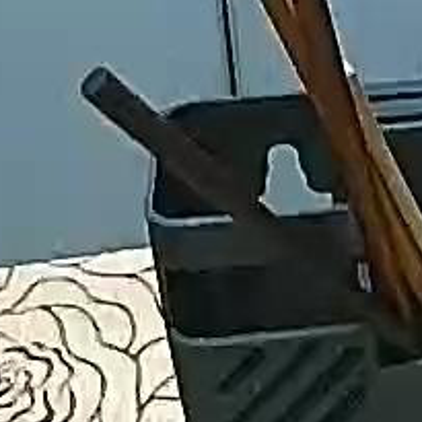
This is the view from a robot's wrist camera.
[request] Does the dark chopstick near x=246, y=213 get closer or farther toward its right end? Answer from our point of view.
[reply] farther
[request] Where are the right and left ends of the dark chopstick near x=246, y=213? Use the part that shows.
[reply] x=407, y=352 and x=89, y=70
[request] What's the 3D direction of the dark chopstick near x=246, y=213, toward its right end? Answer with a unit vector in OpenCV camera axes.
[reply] (0.58, 0.50, 0.64)
